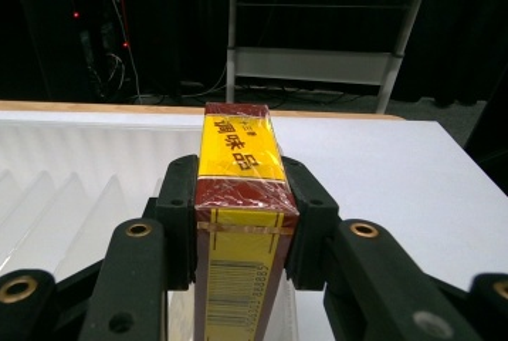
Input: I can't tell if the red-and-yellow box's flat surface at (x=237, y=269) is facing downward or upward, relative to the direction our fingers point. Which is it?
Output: downward
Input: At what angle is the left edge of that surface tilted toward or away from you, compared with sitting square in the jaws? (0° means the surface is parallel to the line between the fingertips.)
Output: 2 degrees away from me
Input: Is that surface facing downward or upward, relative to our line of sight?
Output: downward
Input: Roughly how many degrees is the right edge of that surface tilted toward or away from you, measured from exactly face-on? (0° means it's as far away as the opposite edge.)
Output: 3 degrees away from me
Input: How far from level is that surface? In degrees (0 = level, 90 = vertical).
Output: 84 degrees
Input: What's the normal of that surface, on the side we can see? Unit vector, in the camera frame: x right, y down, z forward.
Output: x=0.09, y=0.52, z=-0.85
